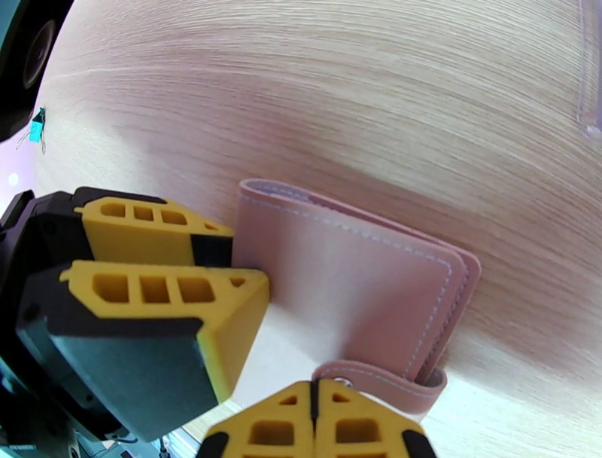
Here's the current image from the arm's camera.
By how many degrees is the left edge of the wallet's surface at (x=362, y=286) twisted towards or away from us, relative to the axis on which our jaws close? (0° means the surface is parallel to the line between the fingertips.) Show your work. Normal (right, down, forward): (-0.47, 0.21, -0.86)
Line between the fingertips: (1.00, -0.01, -0.03)
Result: Away by 26 degrees.
